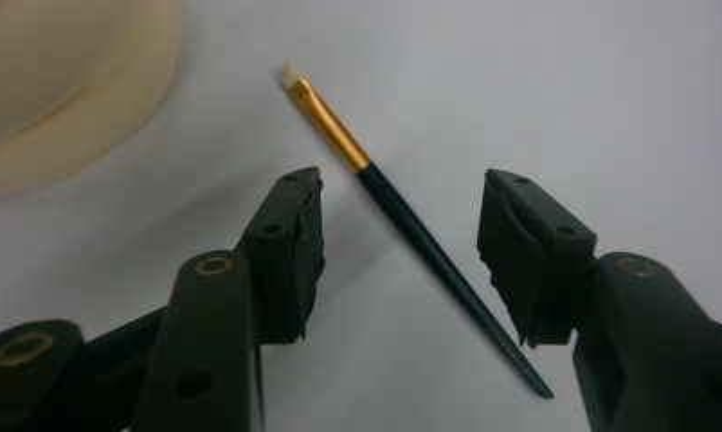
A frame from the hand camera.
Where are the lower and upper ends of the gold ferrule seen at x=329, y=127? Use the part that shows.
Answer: x=363, y=167 and x=293, y=84
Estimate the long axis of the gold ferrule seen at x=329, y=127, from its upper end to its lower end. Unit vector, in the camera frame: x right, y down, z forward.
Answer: (0.65, 0.76, 0.07)
